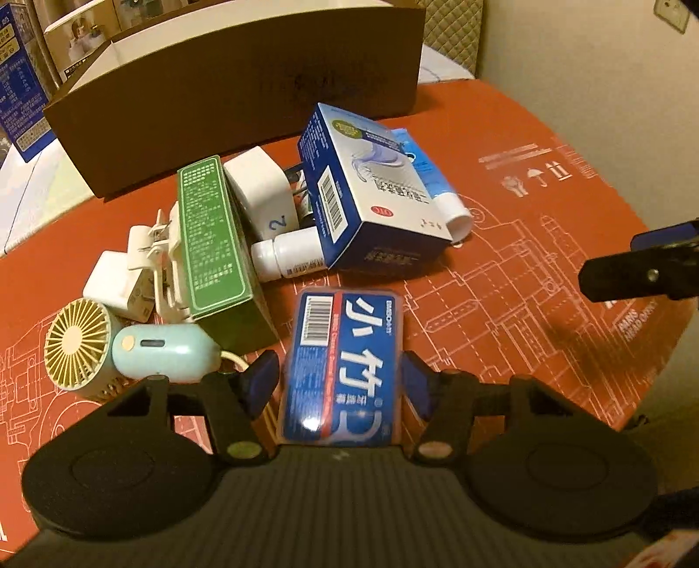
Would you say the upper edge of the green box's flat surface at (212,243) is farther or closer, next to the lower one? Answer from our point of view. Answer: farther
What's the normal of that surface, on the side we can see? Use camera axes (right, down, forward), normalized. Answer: (0.01, -0.50, -0.86)
